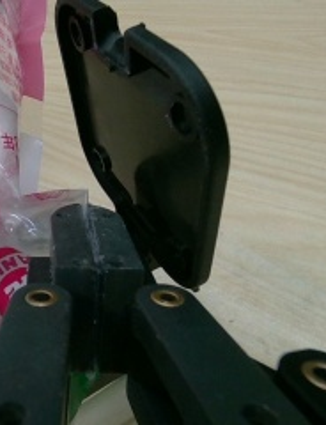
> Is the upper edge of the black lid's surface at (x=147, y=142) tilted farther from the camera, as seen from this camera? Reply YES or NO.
NO
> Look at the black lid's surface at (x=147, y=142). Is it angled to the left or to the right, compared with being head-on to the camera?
left
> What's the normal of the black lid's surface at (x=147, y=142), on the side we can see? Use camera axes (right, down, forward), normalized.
(-0.85, 0.43, -0.32)
